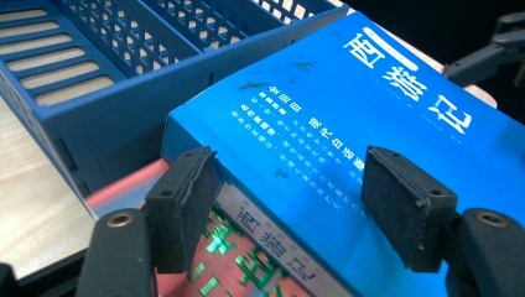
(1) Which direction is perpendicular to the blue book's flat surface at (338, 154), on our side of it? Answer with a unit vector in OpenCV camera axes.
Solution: [0.27, -0.53, -0.80]
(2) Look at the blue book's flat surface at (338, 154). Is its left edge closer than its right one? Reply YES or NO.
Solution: YES
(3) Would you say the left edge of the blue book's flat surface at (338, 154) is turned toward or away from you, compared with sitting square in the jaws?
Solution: Toward
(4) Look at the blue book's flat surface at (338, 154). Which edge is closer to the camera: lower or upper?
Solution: Lower
